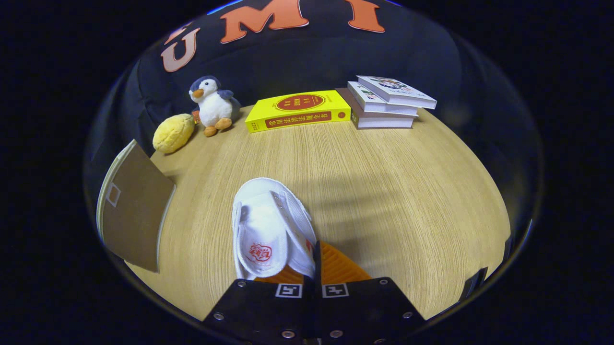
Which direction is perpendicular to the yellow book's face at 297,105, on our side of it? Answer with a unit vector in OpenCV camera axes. x=-0.11, y=-0.63, z=-0.77
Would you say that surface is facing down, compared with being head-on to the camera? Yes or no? No
